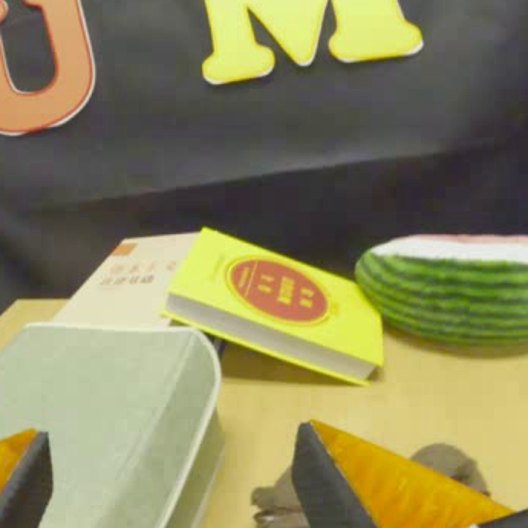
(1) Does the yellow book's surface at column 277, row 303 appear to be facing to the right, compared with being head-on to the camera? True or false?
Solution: true
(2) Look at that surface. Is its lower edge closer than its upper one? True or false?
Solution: true
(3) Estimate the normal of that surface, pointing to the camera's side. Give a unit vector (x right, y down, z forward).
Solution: (0.35, -0.78, -0.52)
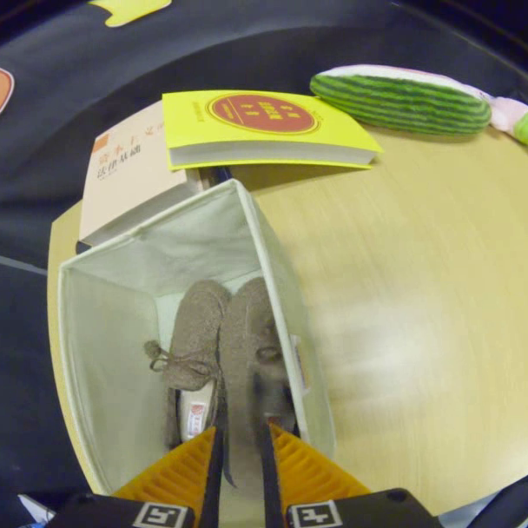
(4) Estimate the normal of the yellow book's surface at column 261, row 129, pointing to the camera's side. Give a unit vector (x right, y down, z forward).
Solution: (0.23, -0.41, -0.89)
